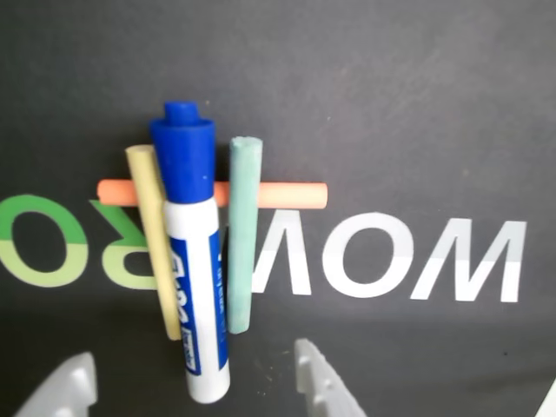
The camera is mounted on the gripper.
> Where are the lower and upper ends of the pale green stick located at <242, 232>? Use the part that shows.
<237, 333> and <246, 137>
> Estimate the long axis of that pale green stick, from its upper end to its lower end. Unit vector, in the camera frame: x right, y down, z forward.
(-0.09, 0.89, 0.45)
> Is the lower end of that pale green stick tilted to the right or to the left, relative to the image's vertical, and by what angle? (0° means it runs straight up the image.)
3° left
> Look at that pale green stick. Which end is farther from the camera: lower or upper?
lower
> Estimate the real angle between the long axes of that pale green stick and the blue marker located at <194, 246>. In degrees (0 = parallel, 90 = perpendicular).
4°
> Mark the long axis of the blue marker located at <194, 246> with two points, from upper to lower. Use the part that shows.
<178, 102> and <211, 402>
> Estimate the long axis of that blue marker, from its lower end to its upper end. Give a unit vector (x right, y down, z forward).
(0.02, -0.91, -0.42)
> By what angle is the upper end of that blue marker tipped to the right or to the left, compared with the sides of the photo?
6° left
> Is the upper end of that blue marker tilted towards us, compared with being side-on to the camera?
yes
